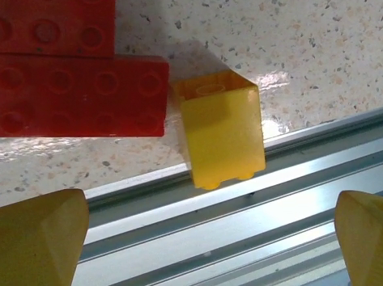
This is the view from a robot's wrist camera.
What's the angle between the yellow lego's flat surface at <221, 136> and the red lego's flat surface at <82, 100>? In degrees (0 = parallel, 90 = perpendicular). 2 degrees
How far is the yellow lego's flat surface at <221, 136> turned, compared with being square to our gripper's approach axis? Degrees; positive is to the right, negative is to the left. 14
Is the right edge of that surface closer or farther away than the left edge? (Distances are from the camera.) farther away
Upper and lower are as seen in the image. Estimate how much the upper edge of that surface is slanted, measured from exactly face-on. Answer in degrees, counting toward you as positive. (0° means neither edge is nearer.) 21
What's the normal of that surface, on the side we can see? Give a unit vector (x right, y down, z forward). (0.18, 0.36, -0.91)
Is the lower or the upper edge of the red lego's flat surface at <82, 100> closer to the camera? the upper edge
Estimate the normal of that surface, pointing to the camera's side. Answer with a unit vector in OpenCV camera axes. (0.19, 0.39, -0.90)
